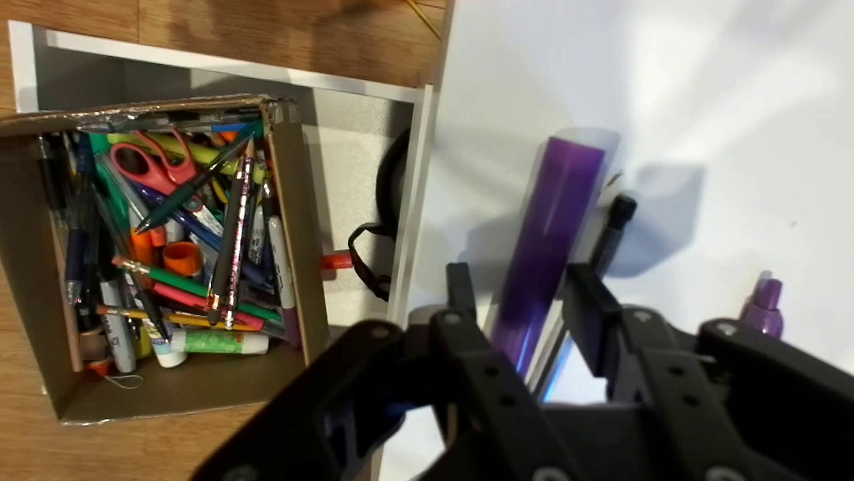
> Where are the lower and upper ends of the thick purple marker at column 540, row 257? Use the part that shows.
column 503, row 367 and column 579, row 144
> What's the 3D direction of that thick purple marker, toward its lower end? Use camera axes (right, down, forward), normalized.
x=-0.25, y=0.93, z=0.26
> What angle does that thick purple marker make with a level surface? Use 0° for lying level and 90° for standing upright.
0 degrees
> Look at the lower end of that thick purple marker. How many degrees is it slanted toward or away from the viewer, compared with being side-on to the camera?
14 degrees away
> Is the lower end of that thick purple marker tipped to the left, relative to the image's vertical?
Yep
